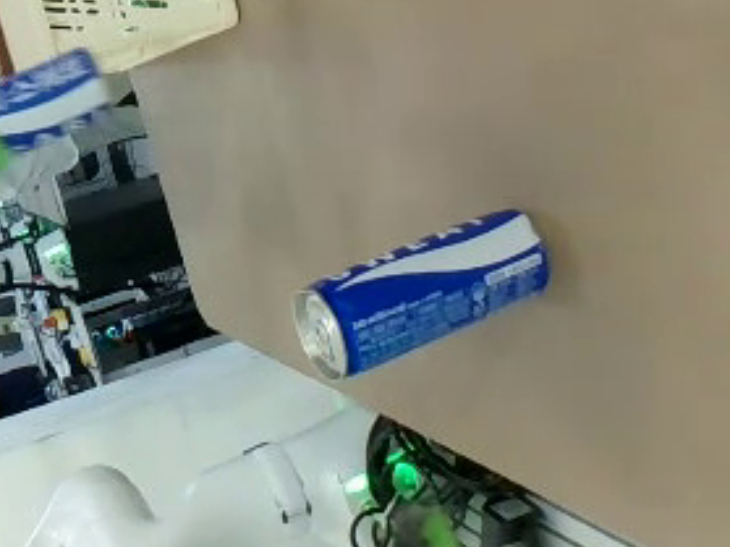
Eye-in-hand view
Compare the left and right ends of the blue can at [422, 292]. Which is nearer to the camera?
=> left
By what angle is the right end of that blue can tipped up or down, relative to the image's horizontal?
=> 25° up
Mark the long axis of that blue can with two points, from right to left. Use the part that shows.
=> [539, 236] and [304, 348]
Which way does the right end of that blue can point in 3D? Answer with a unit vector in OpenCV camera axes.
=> x=0.83, y=-0.37, z=0.41
